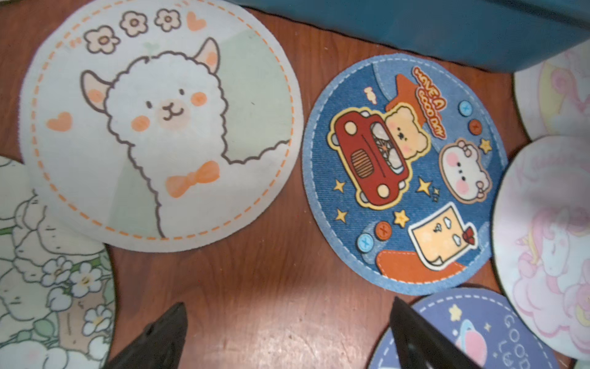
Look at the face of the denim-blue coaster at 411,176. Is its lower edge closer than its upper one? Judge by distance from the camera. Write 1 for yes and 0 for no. 1
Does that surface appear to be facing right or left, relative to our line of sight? right
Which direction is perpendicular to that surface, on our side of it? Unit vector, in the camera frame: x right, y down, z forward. [0.18, -0.14, -0.97]
